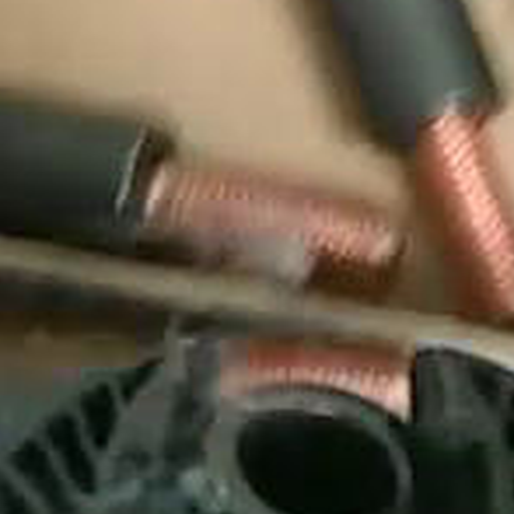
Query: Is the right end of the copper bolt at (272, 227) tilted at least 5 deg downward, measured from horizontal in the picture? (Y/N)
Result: Y
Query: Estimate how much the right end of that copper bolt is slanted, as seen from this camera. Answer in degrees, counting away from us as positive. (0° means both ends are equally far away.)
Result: -13
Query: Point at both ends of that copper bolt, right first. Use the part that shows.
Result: (400, 257) and (143, 196)
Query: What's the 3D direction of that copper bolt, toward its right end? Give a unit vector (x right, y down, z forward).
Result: (0.95, 0.23, -0.22)
